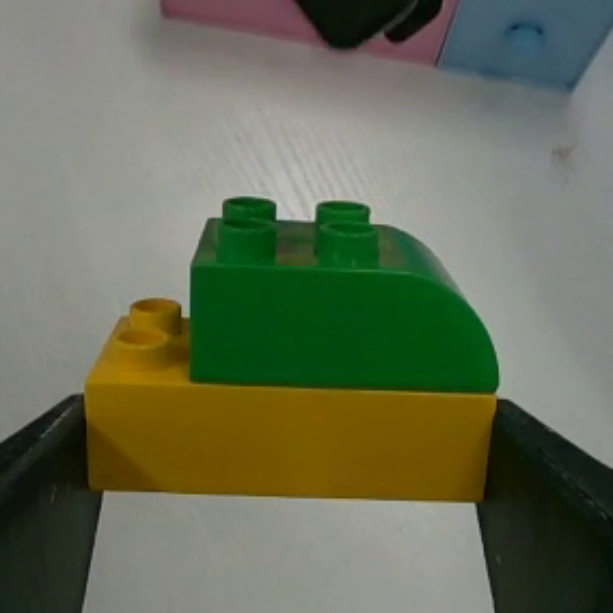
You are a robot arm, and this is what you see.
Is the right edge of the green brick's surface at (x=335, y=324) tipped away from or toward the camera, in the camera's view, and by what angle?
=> 5 deg away
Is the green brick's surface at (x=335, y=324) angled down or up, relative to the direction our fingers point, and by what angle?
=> 32 deg up
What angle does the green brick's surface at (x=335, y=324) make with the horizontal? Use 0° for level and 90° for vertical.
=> 38 deg
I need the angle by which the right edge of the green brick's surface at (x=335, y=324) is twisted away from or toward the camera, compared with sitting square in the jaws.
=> 2 deg away
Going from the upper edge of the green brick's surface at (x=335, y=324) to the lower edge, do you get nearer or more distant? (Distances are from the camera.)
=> More distant
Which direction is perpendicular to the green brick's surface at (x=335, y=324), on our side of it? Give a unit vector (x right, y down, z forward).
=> [0.05, 0.30, -0.95]
